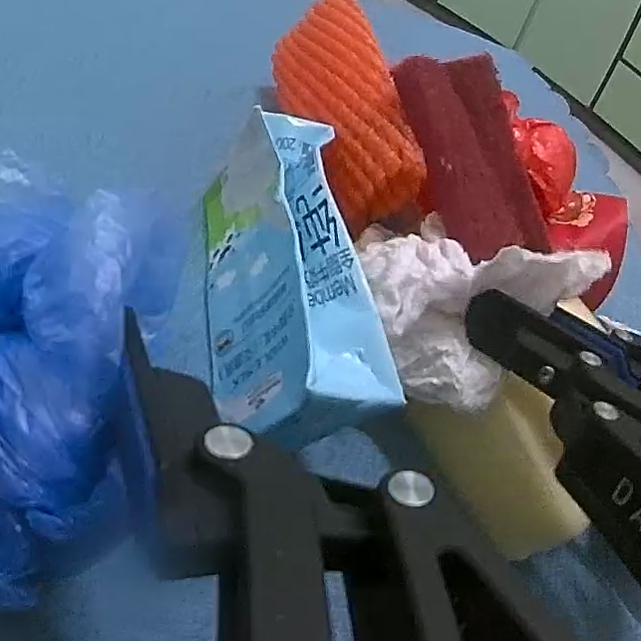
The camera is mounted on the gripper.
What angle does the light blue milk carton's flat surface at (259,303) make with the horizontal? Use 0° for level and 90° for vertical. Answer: 77°
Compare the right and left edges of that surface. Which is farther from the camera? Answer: Left
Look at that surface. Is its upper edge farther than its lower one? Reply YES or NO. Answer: YES
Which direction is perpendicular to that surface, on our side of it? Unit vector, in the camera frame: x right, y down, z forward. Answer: [-0.78, -0.25, -0.58]
